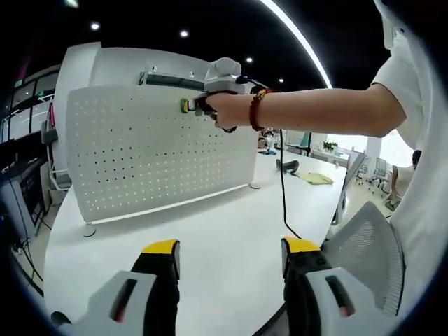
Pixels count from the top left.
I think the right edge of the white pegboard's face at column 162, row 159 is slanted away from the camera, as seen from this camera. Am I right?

Yes.

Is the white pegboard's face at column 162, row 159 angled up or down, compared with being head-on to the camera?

Down.

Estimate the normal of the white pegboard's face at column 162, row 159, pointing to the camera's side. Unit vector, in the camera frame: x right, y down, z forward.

x=0.64, y=0.27, z=-0.72

